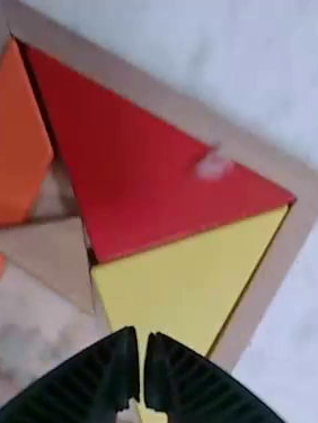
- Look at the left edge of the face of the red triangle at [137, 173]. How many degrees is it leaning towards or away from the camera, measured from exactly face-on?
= Towards by 1 degree.
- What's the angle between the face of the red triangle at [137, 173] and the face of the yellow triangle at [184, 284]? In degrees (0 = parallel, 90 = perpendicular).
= 1 degree.
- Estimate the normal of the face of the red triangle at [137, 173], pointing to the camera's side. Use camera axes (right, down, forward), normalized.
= x=0.06, y=0.12, z=-0.99
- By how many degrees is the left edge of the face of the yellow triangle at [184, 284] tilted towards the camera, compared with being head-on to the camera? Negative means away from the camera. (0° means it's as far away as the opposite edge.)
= 7
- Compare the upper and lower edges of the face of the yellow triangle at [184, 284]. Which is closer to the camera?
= Upper.
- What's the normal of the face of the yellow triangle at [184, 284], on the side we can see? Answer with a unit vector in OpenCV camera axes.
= x=0.07, y=0.13, z=-0.99
